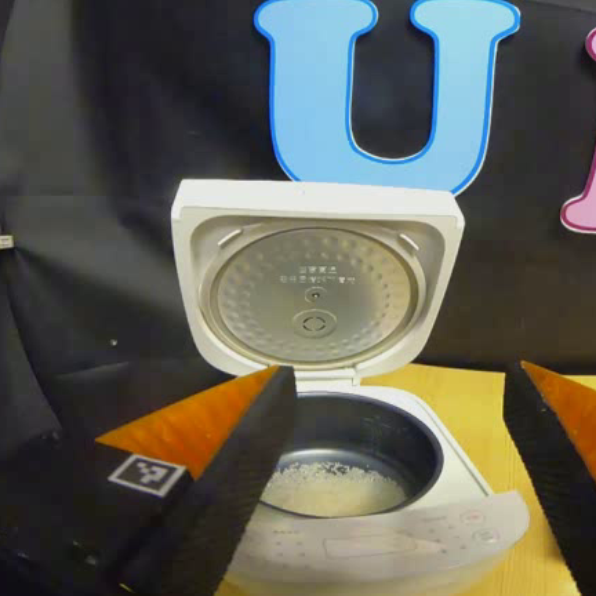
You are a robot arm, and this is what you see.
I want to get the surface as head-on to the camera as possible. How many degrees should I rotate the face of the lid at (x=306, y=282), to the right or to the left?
turn it 5 degrees left
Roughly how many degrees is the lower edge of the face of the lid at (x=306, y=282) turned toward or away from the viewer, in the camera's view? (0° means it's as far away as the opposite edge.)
43 degrees away
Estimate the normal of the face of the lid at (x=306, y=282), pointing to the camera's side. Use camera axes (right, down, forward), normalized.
(0.06, 0.71, -0.71)
